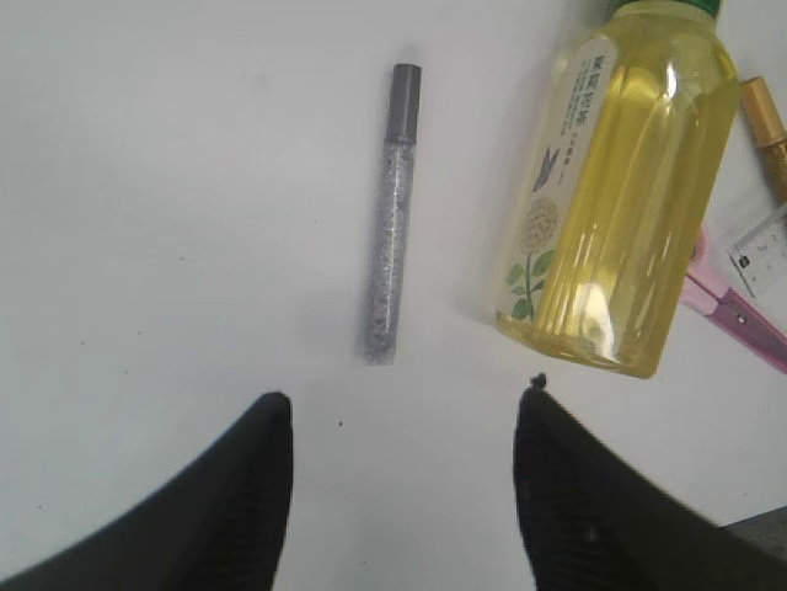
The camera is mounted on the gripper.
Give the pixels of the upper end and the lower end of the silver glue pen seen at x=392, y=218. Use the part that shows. x=407, y=64 and x=377, y=364
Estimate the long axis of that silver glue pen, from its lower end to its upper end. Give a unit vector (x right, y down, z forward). [0.10, -0.99, -0.12]
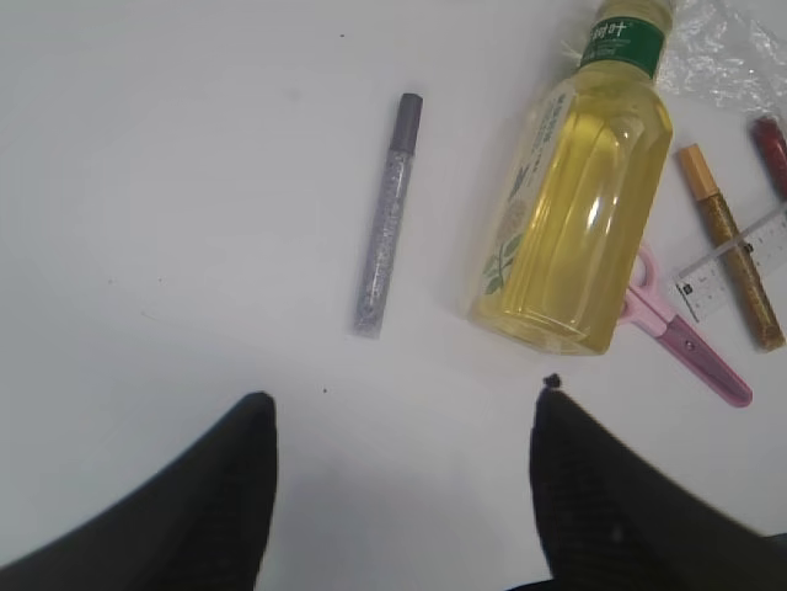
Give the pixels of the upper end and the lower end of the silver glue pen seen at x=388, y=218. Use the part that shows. x=413, y=94 and x=365, y=336
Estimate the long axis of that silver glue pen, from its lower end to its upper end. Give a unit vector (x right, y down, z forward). [0.19, -0.97, 0.14]
